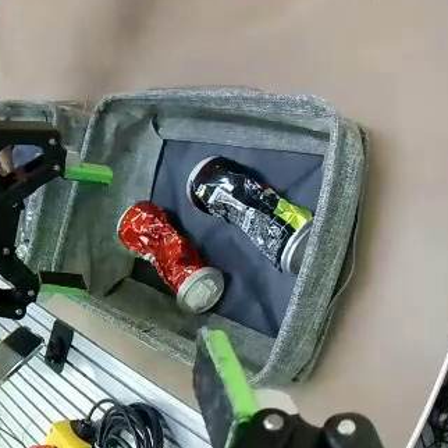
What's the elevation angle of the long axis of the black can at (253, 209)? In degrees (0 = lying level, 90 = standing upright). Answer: 4°
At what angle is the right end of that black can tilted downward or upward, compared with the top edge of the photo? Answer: 37° down
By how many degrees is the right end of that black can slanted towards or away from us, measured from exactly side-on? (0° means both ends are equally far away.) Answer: 38° towards
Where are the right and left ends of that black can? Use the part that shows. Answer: (311, 254) and (194, 167)
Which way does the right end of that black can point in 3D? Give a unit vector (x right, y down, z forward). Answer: (0.61, 0.49, -0.63)
